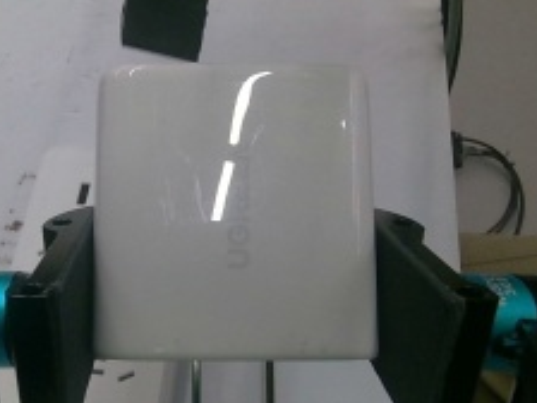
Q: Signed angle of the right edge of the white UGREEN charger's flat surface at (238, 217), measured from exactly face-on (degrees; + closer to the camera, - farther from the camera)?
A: -4
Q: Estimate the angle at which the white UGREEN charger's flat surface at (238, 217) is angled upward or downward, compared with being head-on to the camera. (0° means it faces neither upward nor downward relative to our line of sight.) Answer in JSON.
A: {"direction": "up", "degrees": 10}
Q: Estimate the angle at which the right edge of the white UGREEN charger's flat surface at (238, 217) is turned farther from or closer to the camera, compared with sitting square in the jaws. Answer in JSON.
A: {"direction": "closer", "degrees": 2}
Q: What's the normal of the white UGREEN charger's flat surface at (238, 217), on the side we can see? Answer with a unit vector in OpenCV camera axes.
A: x=0.12, y=-0.20, z=-0.97
